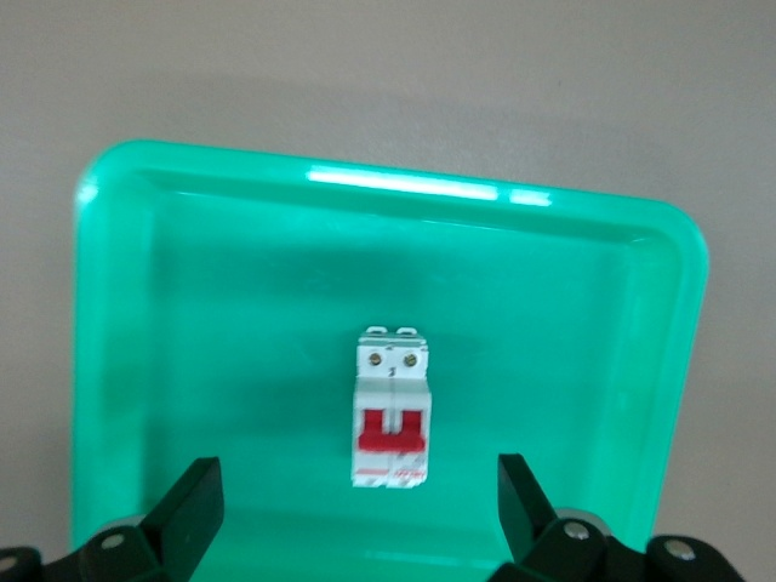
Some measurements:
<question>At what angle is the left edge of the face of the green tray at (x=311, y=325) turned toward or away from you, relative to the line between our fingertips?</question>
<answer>0 deg</answer>
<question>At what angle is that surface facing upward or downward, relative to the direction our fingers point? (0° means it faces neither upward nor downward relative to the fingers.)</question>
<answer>downward by 2 deg</answer>
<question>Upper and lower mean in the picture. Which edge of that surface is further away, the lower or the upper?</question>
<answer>the lower edge</answer>
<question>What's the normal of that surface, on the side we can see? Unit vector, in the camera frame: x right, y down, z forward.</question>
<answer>(0.01, 0.15, -0.99)</answer>
